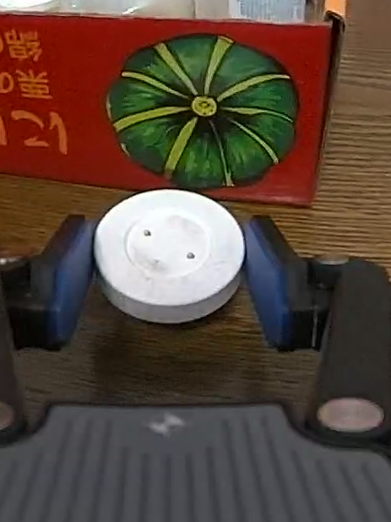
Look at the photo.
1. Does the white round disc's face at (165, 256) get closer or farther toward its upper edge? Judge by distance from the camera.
Farther
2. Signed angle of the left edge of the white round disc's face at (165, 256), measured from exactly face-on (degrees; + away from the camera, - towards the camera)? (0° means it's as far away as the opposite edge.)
-3
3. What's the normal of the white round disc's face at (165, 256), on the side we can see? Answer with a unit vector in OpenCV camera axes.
[0.07, -0.58, -0.81]
